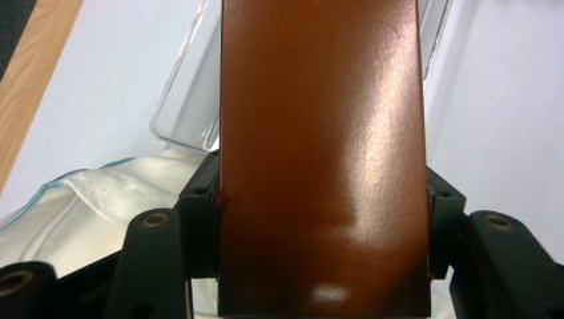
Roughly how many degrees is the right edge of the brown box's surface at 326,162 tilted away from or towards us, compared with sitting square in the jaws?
towards us by 3°
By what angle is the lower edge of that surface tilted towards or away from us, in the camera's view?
towards us by 3°
